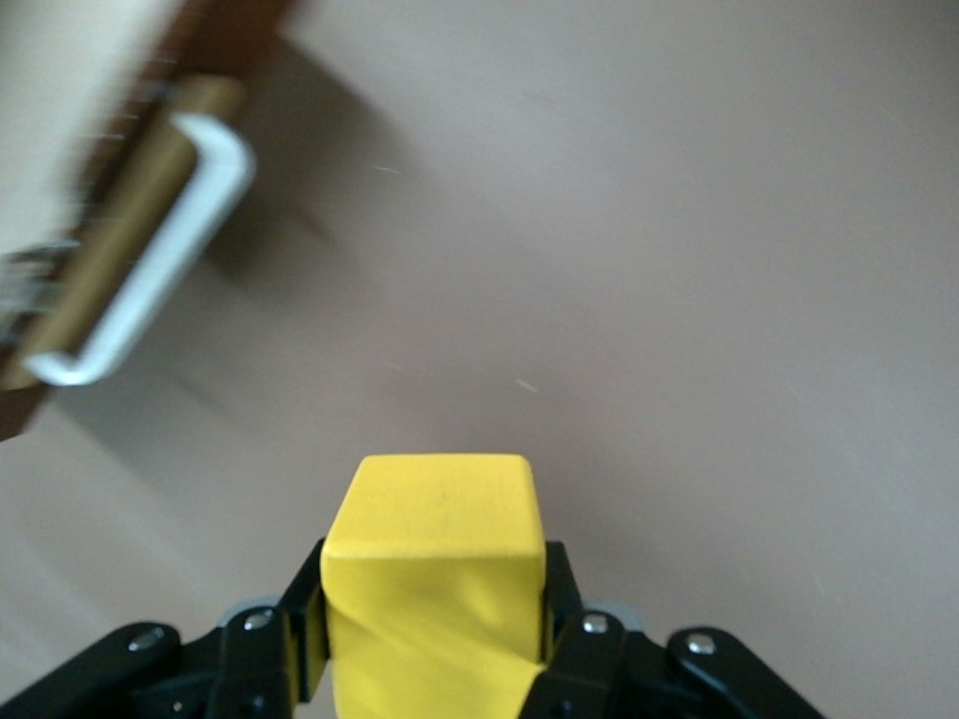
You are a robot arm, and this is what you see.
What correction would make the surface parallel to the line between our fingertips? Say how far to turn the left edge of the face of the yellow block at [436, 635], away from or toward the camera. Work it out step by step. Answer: Normal (right, down, forward): [-0.01, 0.21, -0.98]
Line between the fingertips: [1.00, -0.01, 0.00]
Result: turn it toward the camera by 1 degree
